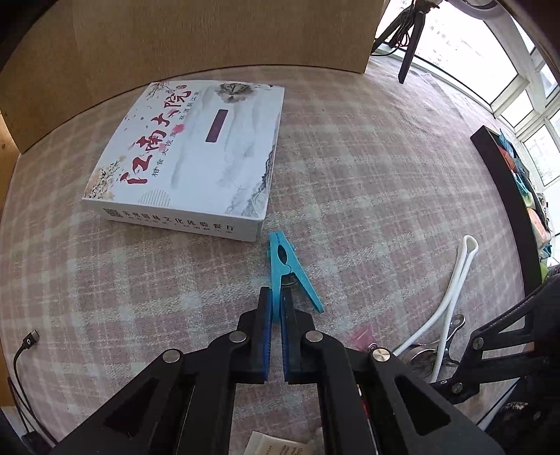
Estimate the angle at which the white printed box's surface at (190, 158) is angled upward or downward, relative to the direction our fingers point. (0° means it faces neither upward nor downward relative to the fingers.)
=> 33° up.
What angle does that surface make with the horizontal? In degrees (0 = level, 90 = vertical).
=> 0°.
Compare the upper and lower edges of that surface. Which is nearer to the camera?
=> Lower.
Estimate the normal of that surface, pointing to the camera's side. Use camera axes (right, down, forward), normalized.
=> (0.16, -0.34, -0.93)
